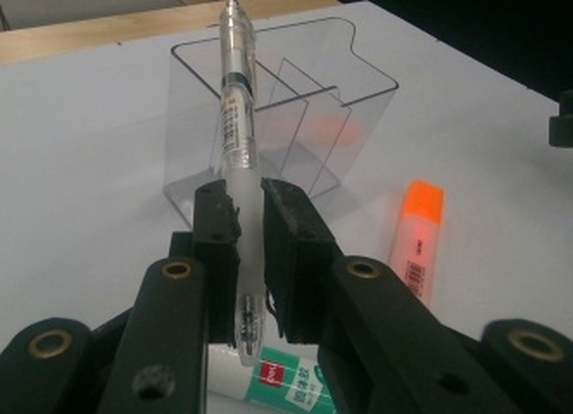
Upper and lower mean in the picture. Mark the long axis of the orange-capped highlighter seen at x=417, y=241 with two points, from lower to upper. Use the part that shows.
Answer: x=410, y=303 and x=423, y=180
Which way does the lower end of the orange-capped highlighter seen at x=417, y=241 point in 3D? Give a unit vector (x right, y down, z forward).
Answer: (-0.29, 0.66, -0.69)
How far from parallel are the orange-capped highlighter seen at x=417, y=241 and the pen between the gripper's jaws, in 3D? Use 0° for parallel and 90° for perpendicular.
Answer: 29 deg
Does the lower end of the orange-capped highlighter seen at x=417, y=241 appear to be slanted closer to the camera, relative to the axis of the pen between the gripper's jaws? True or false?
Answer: true
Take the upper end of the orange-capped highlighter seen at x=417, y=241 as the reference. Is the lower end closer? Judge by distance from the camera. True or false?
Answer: true
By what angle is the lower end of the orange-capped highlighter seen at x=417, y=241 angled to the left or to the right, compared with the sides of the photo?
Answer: to the left by 6 deg
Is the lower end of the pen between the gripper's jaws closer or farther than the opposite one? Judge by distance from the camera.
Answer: closer
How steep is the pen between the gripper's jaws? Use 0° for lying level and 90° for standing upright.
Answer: 12 deg
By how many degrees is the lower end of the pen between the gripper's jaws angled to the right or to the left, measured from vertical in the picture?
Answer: to the right by 3 deg
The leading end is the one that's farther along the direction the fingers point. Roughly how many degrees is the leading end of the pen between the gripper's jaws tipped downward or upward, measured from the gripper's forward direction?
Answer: upward by 44 deg
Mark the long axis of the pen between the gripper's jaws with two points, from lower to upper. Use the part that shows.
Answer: x=254, y=364 and x=233, y=0
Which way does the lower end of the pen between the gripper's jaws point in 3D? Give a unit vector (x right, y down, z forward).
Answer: (0.10, 0.88, -0.46)
